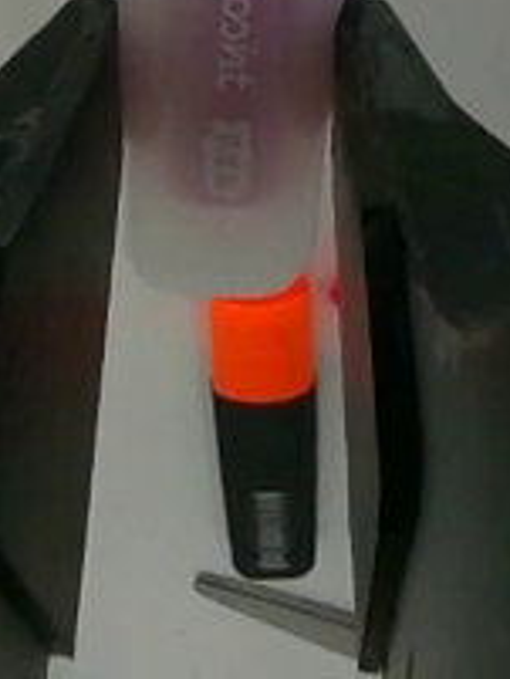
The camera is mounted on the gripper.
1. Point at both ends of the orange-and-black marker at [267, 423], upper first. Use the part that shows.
[260, 281] and [276, 577]
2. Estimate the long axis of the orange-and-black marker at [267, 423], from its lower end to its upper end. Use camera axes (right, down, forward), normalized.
(-0.04, -0.72, -0.70)
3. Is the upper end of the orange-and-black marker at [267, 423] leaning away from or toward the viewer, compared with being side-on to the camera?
toward the viewer
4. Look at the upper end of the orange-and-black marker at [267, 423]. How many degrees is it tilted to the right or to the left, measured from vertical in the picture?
to the left by 3°
